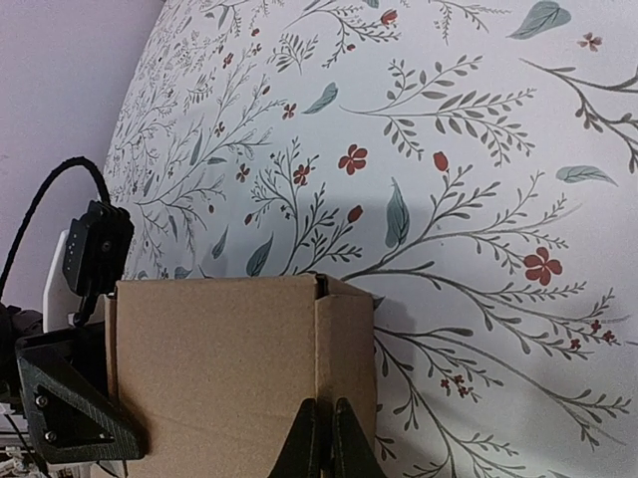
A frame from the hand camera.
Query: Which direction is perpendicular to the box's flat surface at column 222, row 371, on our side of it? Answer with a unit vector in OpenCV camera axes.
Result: [-0.39, -0.15, -0.91]
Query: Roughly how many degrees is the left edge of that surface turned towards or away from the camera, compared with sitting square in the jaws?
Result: away by 22 degrees
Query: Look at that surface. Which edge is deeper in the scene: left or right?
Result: left
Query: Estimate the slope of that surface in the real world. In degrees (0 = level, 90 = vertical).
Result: 17 degrees
